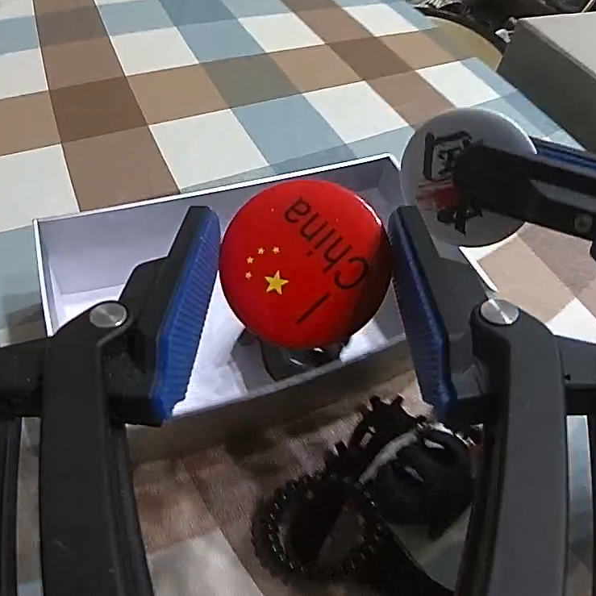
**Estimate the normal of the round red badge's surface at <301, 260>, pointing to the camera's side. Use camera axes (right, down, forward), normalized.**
(-0.17, -0.11, -0.98)

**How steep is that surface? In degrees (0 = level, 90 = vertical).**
32°

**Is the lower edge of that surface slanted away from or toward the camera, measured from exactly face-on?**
toward the camera

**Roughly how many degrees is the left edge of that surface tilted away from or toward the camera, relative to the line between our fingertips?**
10° away from the camera

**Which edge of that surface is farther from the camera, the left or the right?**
the left edge

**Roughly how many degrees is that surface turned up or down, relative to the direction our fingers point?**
44° up

